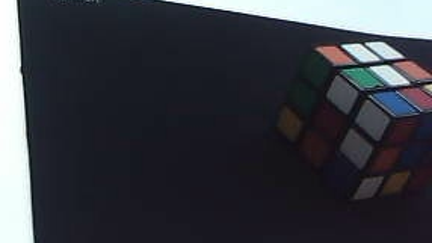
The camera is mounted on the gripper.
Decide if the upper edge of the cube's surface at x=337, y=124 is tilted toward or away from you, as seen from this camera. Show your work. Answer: Normal (right, down, forward): x=-0.73, y=0.13, z=-0.67
Result: Toward me
